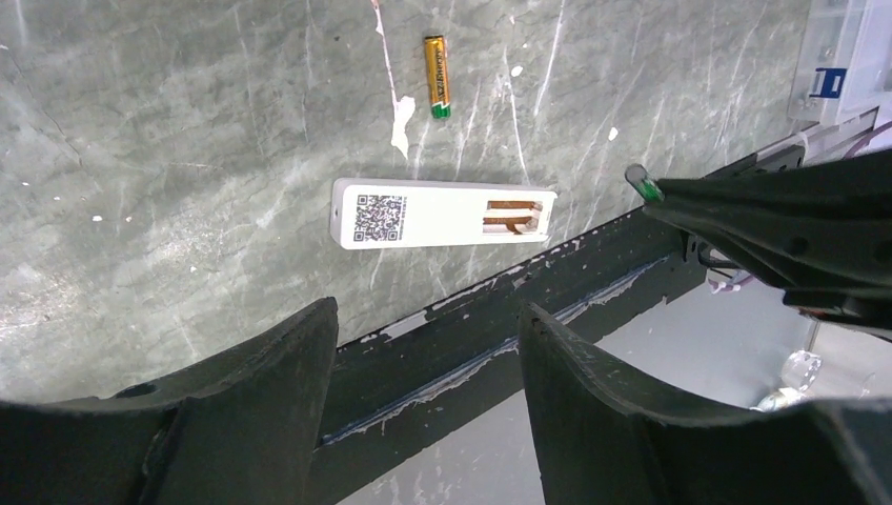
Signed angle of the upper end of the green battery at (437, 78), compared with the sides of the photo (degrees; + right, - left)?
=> -5
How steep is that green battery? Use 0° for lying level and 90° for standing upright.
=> 0°
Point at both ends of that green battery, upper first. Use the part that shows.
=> (434, 35) and (441, 118)
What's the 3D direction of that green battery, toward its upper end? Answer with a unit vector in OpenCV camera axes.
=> x=-0.09, y=-0.90, z=-0.42
